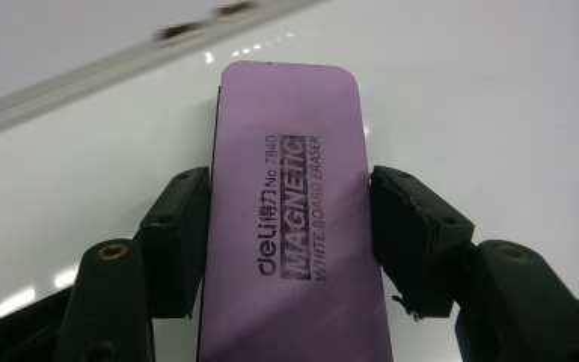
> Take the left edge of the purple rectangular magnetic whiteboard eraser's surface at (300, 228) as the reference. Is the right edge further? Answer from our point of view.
yep
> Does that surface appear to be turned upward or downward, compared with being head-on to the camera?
up
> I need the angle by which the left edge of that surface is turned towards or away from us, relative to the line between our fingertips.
towards by 3°
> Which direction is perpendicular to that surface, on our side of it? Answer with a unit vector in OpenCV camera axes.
x=0.14, y=-0.41, z=-0.90
